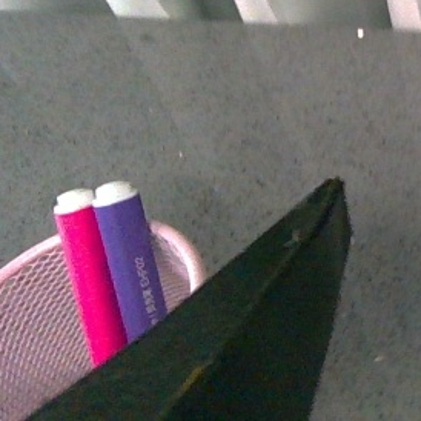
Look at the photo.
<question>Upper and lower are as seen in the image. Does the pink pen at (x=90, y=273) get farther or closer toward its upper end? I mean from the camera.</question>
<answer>closer</answer>
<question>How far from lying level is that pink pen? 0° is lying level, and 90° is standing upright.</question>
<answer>56°</answer>
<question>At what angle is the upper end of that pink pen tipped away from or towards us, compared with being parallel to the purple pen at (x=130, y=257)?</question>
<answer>2° towards us</answer>
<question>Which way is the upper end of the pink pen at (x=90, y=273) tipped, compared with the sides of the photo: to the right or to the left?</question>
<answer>to the left</answer>
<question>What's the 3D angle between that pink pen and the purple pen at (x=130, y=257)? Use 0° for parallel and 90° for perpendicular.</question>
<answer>2°</answer>
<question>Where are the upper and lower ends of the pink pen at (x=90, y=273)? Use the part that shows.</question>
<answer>(x=69, y=191) and (x=112, y=359)</answer>
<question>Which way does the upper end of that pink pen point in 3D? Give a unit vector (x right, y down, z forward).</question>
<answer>(-0.25, -0.94, -0.23)</answer>
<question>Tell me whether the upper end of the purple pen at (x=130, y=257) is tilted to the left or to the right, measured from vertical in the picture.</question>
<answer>to the left</answer>
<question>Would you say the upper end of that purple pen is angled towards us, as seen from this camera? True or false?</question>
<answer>true</answer>
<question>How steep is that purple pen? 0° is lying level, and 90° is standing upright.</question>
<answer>54°</answer>
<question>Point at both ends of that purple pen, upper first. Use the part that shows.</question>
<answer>(x=113, y=182) and (x=149, y=335)</answer>
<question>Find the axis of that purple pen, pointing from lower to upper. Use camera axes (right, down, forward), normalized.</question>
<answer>(-0.24, -0.95, -0.20)</answer>
